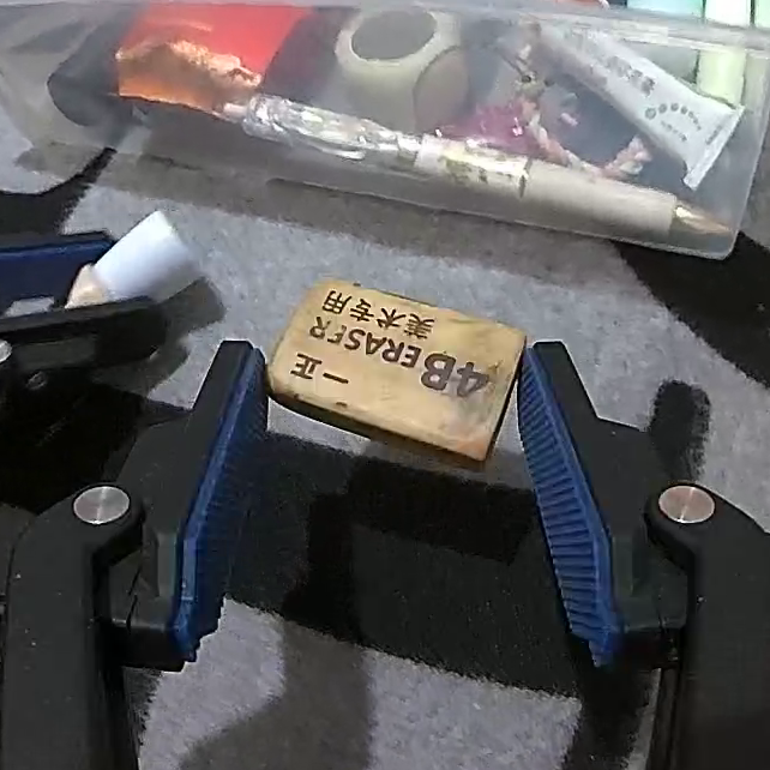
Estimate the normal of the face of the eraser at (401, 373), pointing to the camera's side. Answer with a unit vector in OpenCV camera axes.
x=-0.10, y=-0.37, z=-0.92

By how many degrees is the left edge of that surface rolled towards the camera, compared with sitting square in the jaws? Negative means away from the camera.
-6

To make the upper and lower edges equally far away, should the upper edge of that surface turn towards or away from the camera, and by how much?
turn it towards the camera by 22°

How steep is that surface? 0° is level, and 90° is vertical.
8°

